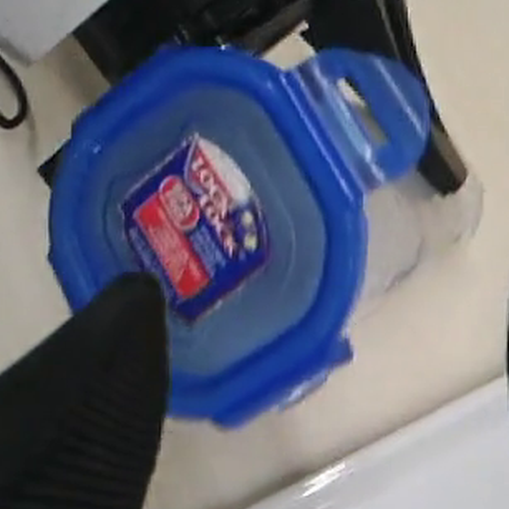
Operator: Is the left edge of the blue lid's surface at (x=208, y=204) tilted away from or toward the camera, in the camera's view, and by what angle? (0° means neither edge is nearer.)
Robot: Away from the camera by 32°.
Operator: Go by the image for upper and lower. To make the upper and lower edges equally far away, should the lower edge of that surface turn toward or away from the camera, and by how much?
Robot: Turn it toward the camera by 1°.
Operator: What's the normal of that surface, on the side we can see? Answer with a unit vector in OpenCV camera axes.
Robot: [-0.48, 0.07, -0.88]
